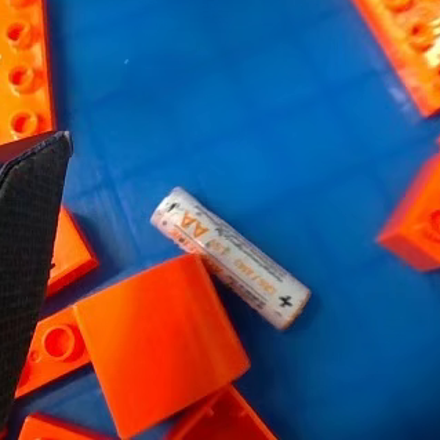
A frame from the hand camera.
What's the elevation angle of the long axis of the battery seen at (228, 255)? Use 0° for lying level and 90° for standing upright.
3°
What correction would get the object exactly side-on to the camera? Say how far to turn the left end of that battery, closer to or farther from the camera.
turn it farther from the camera by 3°
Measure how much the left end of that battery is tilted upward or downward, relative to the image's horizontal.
upward by 40°
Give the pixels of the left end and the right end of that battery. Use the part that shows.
(162, 200) and (300, 314)
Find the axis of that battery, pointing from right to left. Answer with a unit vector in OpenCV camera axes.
[-0.78, -0.63, 0.00]
